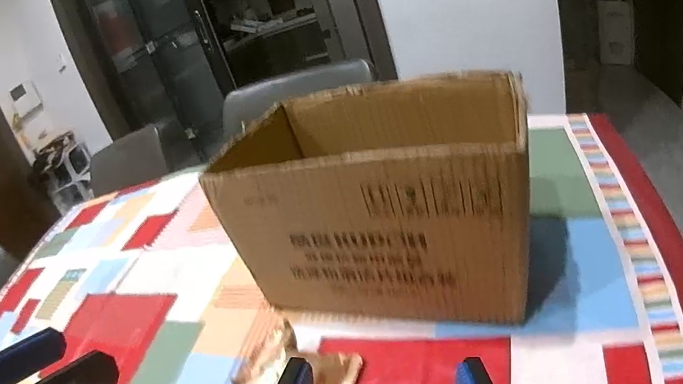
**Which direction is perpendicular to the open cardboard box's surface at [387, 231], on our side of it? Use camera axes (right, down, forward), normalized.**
x=-0.35, y=0.58, z=-0.73

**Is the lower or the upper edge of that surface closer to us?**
The upper edge

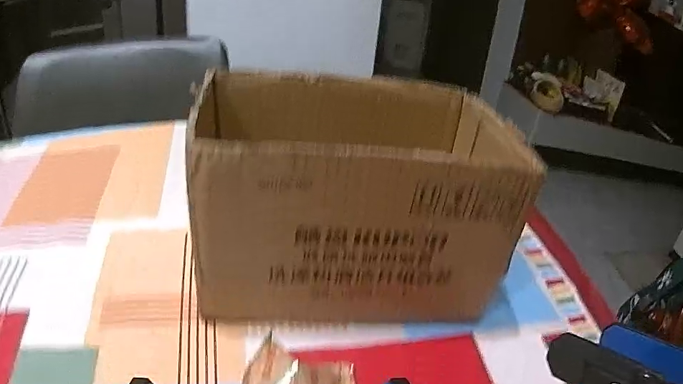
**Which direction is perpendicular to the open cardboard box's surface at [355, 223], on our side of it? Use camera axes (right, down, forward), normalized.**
x=0.12, y=0.55, z=-0.82

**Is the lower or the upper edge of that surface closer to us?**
The upper edge

